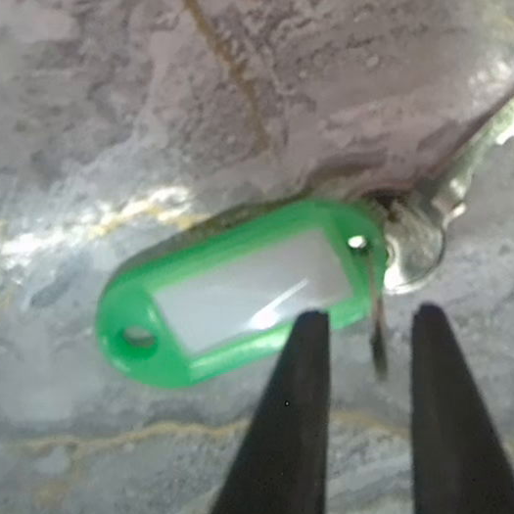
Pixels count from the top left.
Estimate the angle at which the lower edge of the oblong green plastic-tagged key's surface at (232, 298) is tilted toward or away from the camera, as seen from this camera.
43 degrees away
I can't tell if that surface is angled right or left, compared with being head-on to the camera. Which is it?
left
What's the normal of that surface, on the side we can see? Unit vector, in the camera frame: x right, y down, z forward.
x=-0.14, y=0.63, z=-0.76
